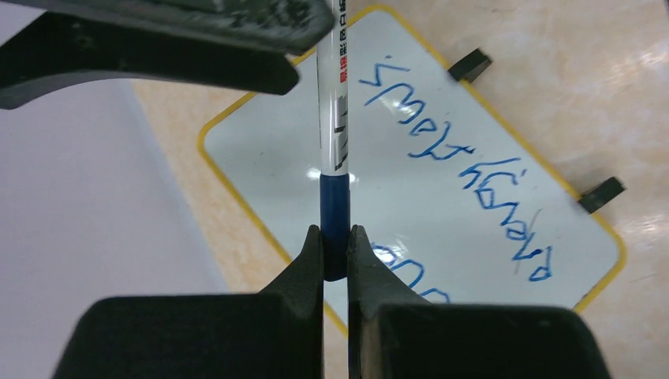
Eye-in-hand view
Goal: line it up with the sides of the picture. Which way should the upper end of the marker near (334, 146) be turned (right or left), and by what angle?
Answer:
turn it 1 deg right
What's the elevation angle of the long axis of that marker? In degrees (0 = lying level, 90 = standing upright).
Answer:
6 deg
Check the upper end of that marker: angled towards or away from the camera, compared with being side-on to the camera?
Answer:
towards
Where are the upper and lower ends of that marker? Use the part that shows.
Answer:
(332, 0) and (336, 280)
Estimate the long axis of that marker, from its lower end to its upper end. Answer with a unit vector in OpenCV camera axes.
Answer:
[-0.01, -0.96, -0.28]
